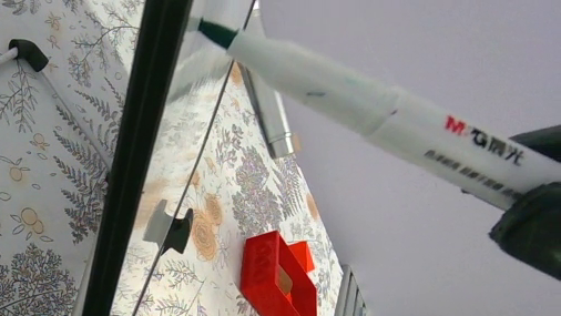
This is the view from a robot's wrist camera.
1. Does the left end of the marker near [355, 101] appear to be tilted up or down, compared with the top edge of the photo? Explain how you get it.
Ends: left [200, 22]; right [540, 196]
Result: up
